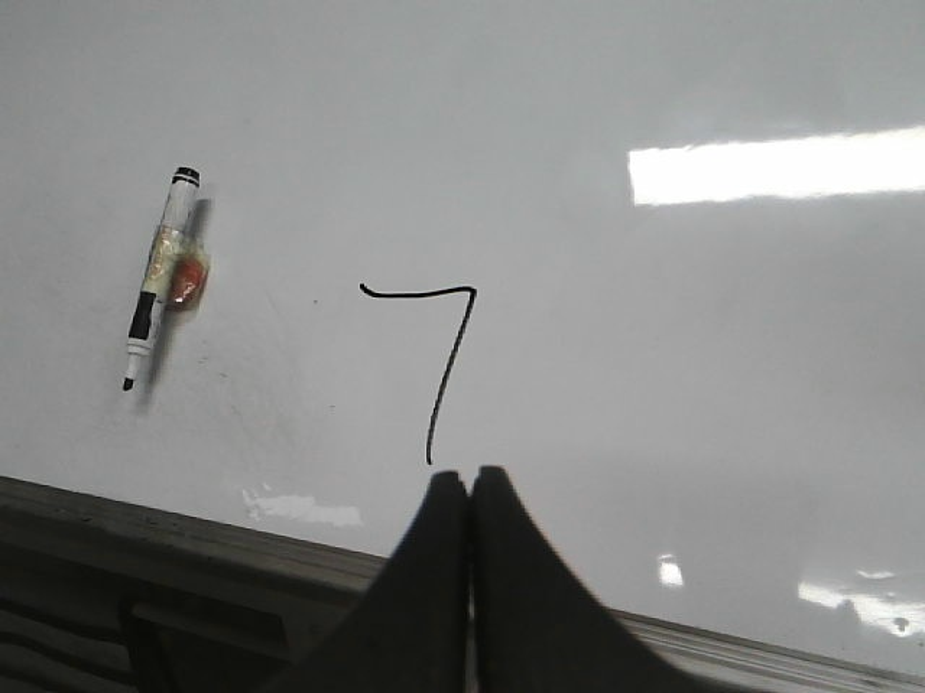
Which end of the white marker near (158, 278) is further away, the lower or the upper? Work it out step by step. Ends: upper (189, 167); lower (126, 390)
Axis, lower to upper (right, down, forward): x=0.19, y=-0.97, z=0.15
Result: the upper end
